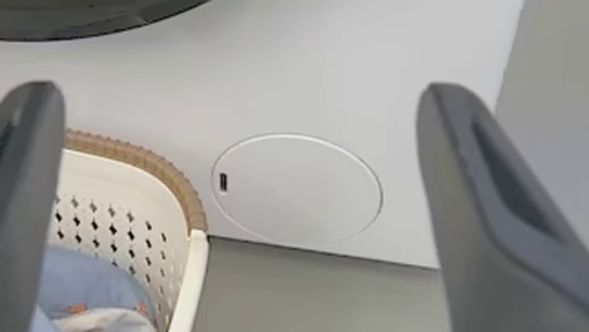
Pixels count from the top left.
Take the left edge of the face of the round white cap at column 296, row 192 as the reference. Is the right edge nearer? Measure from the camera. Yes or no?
Yes.

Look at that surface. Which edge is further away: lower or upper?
Lower.

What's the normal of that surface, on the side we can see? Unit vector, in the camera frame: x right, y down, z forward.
x=-0.11, y=0.75, z=-0.65

